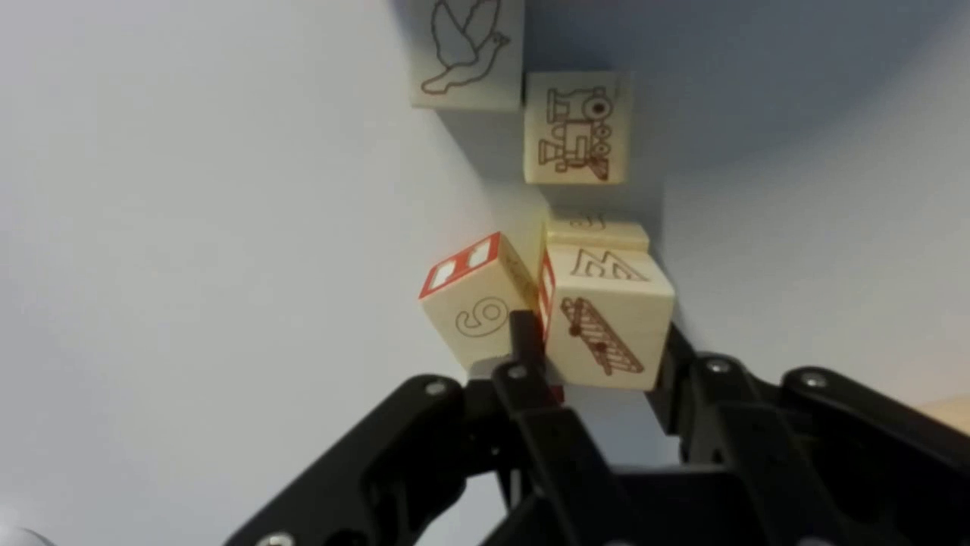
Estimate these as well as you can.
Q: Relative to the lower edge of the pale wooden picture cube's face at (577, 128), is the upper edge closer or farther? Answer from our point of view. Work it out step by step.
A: Normal (right, down, forward): [-0.05, 0.39, -0.92]
Result: closer
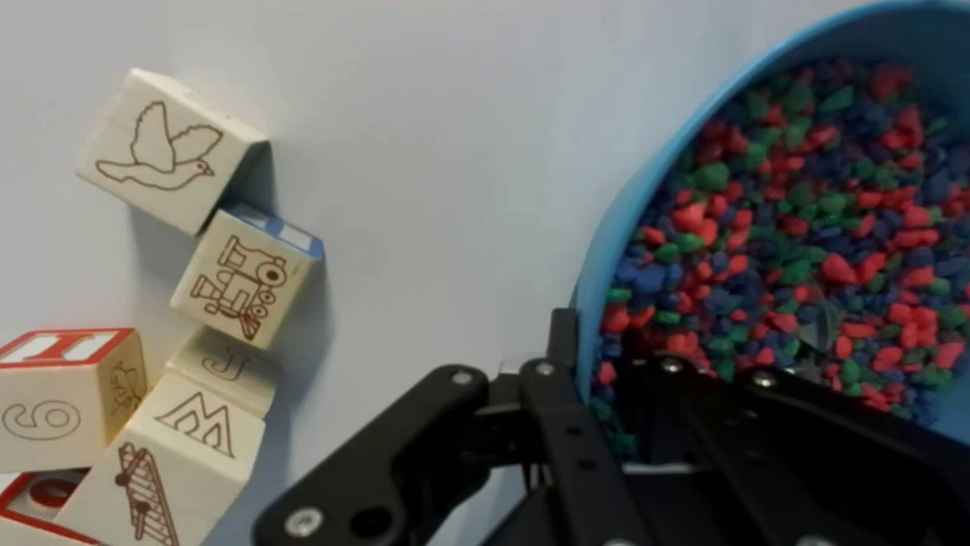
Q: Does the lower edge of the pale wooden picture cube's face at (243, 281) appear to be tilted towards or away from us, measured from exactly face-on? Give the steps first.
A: Normal (right, down, forward): [0.20, 0.25, -0.95]
Result: away
